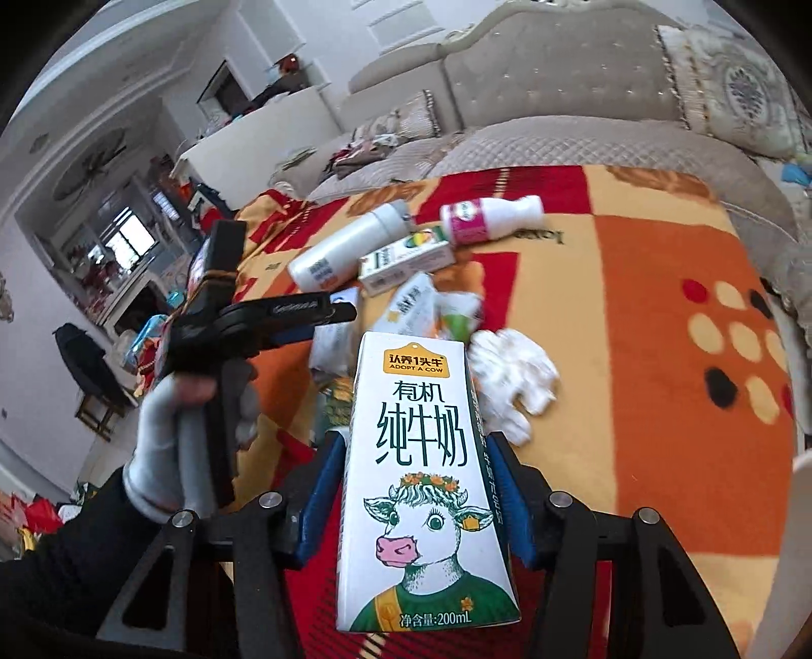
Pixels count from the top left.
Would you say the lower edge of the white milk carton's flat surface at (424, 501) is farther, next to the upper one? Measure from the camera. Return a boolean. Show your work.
Normal (right, down, forward): x=0.09, y=-0.83, z=-0.56
Result: False
